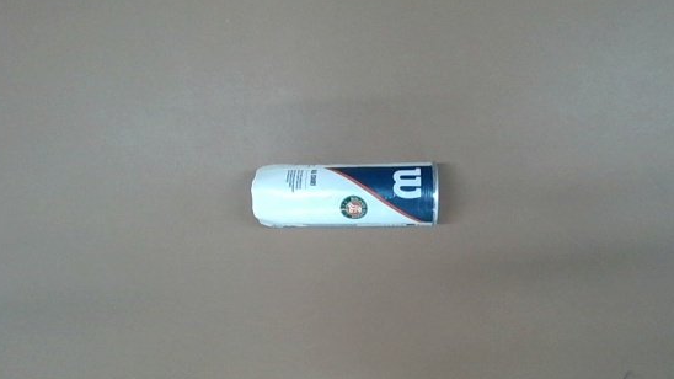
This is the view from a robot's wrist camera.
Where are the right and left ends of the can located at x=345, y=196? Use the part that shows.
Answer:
x=438, y=194 and x=252, y=198
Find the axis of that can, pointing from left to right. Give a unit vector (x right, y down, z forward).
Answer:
(0.99, -0.03, -0.13)
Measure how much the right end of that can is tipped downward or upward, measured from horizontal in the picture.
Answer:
Upward by 1°.
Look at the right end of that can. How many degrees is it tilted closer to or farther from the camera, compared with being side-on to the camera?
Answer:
Closer to the camera by 7°.
